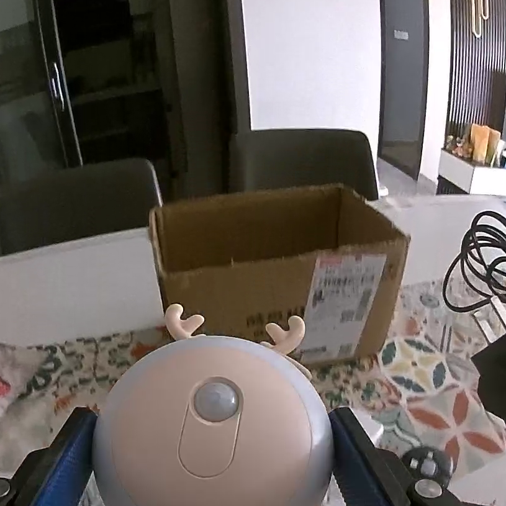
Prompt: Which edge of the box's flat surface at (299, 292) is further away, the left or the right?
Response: right

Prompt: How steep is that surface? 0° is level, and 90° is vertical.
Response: 90 deg

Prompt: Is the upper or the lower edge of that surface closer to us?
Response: upper

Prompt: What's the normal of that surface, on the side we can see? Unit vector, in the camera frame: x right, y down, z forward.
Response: x=0.28, y=0.50, z=-0.82

